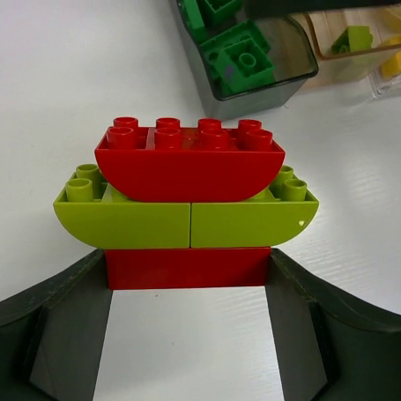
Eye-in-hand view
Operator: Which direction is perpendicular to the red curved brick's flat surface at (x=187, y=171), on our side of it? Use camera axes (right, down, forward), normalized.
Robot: [0.06, 0.55, -0.83]
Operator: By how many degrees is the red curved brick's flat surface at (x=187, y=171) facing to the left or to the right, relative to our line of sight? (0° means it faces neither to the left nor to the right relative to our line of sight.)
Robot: Right by 2 degrees.
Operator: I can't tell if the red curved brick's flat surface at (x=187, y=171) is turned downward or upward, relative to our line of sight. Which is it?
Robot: Down.
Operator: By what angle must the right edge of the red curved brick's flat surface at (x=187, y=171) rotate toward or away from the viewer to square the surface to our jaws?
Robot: Turn it toward the viewer by 4 degrees.
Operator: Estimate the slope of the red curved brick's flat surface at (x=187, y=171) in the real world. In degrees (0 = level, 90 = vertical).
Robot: 41 degrees.
